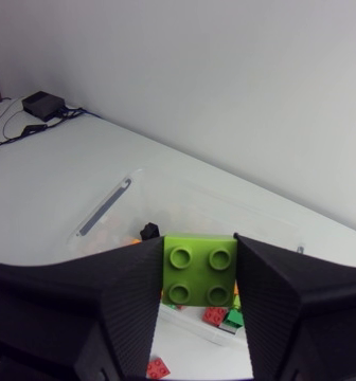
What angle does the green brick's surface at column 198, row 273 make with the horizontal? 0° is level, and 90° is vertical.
46°
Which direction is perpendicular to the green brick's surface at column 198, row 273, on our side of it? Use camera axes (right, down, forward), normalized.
(-0.11, 0.02, -0.99)
